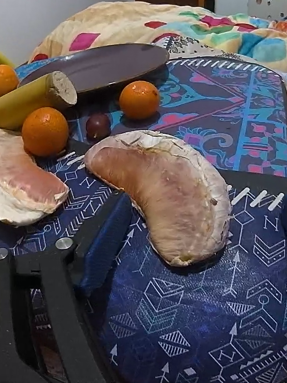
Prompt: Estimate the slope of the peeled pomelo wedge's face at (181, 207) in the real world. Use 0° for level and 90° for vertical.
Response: 26 degrees.

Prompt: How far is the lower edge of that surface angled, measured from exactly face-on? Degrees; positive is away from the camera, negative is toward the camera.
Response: -22

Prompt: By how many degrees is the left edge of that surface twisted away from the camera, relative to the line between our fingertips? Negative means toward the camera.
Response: 18

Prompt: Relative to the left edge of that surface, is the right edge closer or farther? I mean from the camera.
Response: Closer.

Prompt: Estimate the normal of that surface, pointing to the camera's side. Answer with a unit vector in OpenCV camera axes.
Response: [-0.50, -0.41, -0.77]

